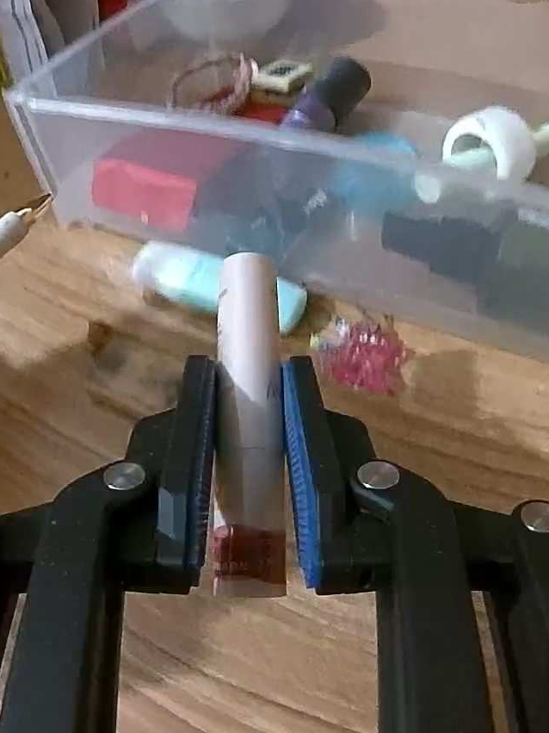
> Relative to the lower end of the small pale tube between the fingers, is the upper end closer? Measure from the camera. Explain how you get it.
Ends: upper (247, 253); lower (249, 596)
Axis, lower to upper (right, down, forward): (-0.03, -0.92, 0.39)
Result: no
